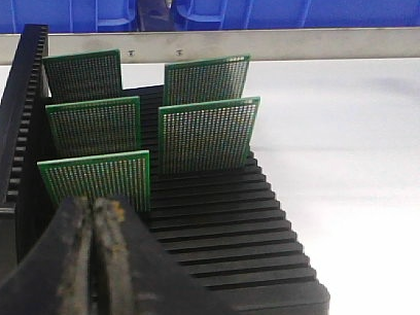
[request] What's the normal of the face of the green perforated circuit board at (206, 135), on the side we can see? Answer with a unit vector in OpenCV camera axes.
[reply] x=0.24, y=0.81, z=-0.54
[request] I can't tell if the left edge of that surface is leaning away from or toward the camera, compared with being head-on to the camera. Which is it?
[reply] Toward the camera.
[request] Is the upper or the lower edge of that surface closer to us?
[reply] The upper edge.
